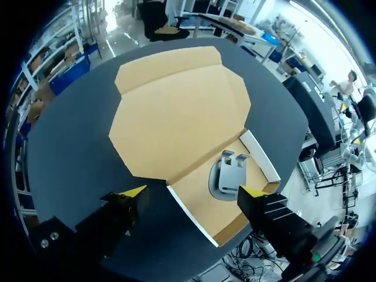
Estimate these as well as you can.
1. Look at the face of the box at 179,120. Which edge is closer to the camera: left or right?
the left edge
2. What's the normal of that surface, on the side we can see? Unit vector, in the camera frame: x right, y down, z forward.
(0.47, 0.13, -0.87)
